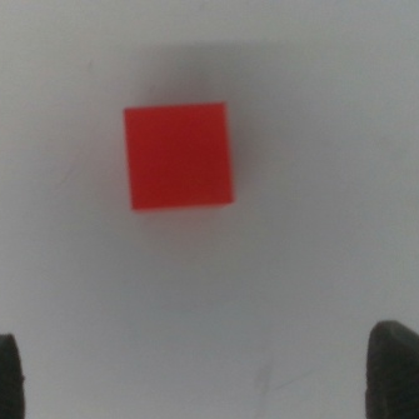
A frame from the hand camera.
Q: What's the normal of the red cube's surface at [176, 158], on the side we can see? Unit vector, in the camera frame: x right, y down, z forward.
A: x=0.09, y=-0.06, z=-0.99
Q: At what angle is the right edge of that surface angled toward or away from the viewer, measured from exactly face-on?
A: away from the viewer by 2°
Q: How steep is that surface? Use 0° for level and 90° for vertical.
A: 1°
